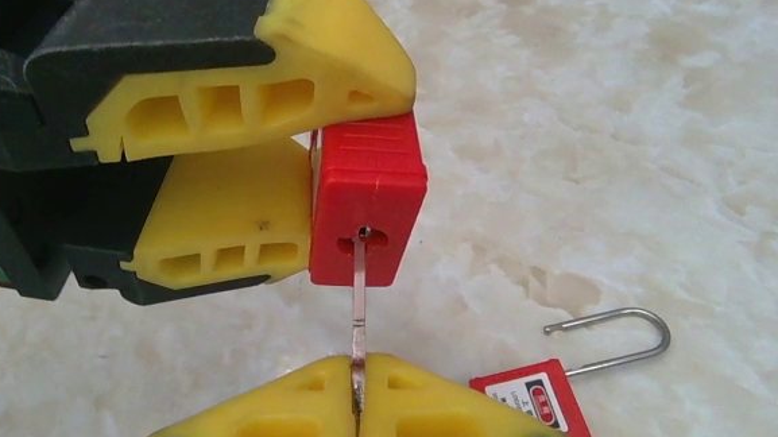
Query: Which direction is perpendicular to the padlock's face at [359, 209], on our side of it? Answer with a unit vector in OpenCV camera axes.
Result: x=0.08, y=0.79, z=-0.61
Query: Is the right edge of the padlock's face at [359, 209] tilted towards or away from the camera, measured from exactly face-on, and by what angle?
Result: Away from the camera by 4°
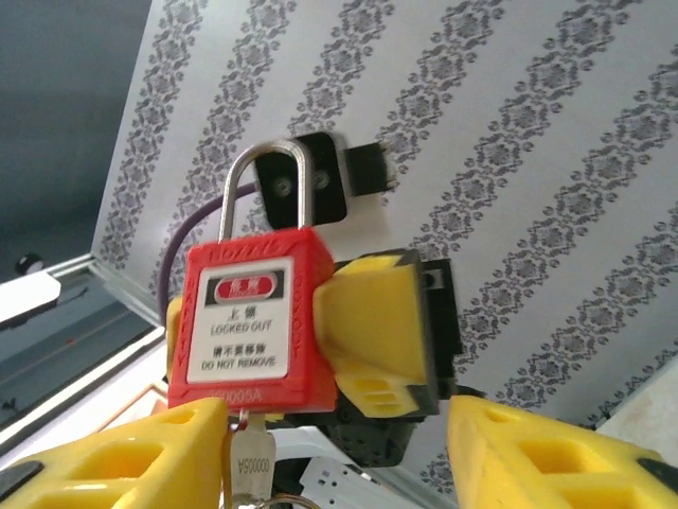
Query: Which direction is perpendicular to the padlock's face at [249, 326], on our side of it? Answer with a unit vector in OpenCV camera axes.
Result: x=-0.29, y=-0.35, z=-0.89
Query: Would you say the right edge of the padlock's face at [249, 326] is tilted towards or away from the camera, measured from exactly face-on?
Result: Towards the camera
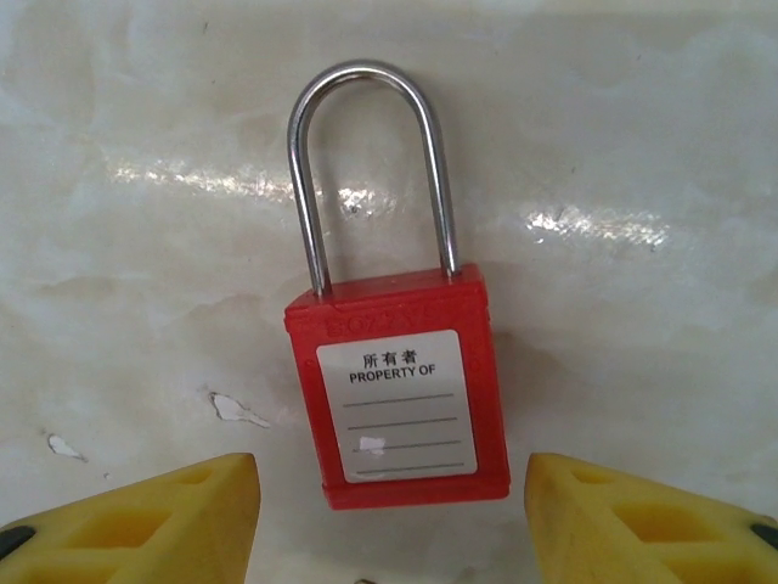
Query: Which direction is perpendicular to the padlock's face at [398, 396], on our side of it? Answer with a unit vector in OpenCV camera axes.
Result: x=-0.13, y=0.23, z=-0.96
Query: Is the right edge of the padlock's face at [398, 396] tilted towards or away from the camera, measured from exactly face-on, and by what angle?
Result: Towards the camera by 7°
